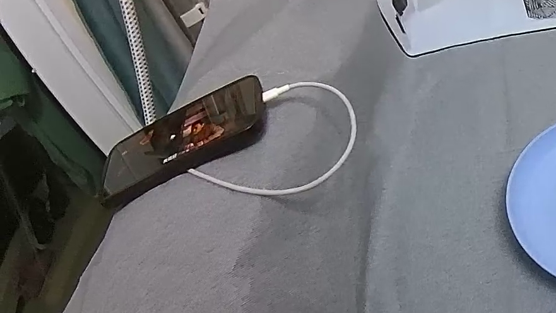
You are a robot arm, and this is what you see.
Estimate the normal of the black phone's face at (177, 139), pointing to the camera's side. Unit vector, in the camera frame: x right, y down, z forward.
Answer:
[-0.41, -0.67, -0.62]
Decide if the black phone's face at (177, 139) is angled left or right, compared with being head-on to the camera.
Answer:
left
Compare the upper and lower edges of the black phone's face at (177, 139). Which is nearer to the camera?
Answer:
lower
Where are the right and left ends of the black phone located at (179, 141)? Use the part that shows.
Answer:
(266, 99) and (95, 189)
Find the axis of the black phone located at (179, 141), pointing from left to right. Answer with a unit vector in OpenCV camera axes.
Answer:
[0.91, -0.38, -0.18]
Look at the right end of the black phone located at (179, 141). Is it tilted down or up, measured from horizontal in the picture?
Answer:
up
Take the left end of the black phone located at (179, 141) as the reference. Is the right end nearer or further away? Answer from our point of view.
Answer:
nearer
